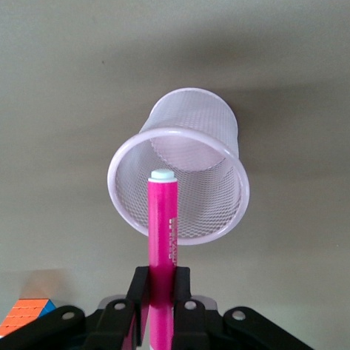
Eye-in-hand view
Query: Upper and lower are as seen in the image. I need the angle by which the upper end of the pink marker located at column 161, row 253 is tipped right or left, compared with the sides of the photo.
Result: right by 1°
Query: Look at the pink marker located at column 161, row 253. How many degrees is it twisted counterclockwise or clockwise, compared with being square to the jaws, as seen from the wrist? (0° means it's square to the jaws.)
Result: clockwise by 3°
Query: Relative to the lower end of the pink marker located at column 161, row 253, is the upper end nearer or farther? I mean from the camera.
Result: nearer
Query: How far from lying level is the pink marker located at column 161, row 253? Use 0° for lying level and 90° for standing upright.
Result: 24°
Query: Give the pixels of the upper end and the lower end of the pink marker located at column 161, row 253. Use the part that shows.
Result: column 163, row 169 and column 159, row 349
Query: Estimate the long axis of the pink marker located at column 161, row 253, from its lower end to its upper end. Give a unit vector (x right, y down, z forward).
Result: (0.03, -0.99, -0.16)
